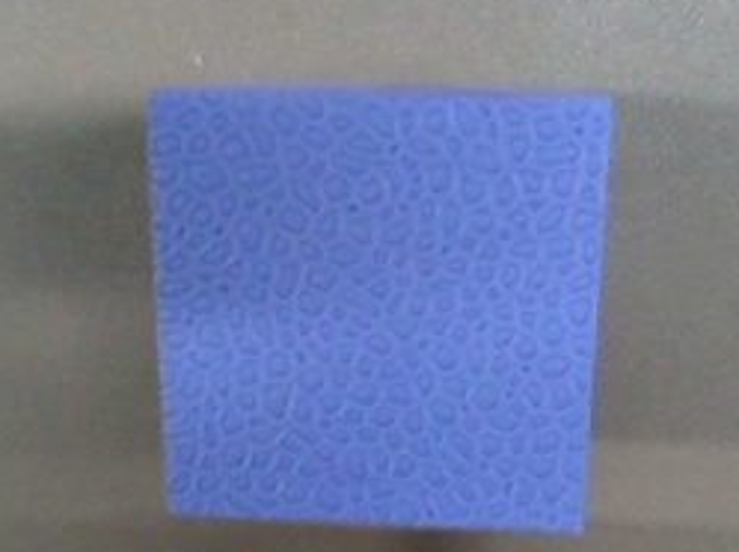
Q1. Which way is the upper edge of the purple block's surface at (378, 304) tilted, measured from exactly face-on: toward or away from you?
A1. toward me

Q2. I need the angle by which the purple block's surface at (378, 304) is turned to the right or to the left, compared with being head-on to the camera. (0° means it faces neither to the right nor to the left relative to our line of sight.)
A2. to the left by 7°

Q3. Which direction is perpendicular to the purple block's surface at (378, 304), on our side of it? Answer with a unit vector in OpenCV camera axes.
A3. [-0.12, 0.18, -0.98]

